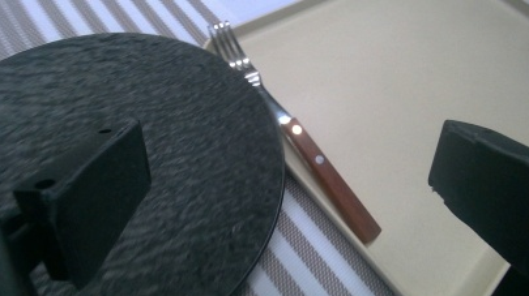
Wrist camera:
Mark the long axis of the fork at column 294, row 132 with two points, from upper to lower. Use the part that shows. column 212, row 24 and column 373, row 238
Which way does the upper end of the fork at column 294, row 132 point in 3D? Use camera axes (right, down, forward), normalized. x=-0.51, y=-0.76, z=0.40
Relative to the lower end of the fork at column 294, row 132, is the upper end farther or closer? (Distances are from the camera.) farther
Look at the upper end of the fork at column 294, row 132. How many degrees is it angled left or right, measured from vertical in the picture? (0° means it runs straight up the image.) left by 37 degrees
